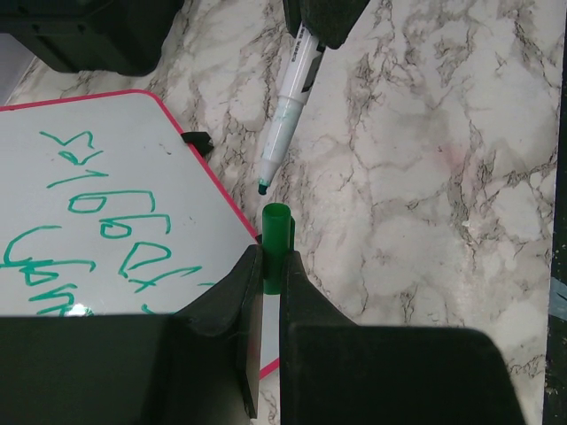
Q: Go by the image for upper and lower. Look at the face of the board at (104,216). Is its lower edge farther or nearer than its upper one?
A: nearer
